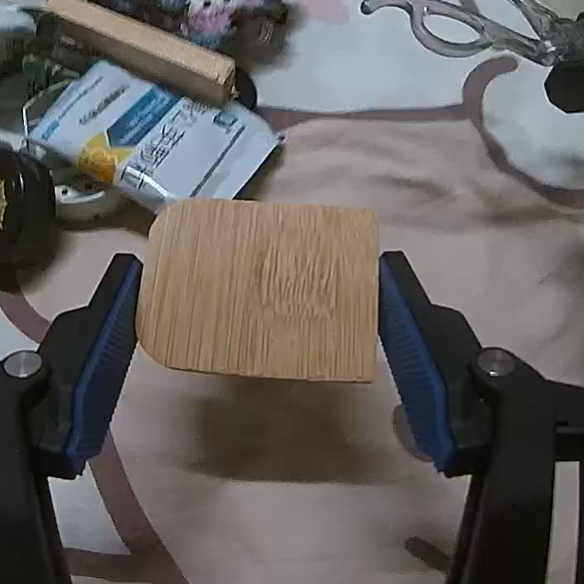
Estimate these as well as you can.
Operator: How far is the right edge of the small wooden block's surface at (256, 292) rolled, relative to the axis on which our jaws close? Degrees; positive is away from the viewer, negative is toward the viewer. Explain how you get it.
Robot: Normal (right, down, forward): x=0.07, y=-0.25, z=-0.97
Line between the fingertips: x=1.00, y=-0.01, z=0.09
Result: -1
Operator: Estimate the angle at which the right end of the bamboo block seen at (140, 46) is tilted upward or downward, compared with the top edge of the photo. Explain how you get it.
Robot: Ends: right (235, 92); left (46, 1)
Result: down by 26°
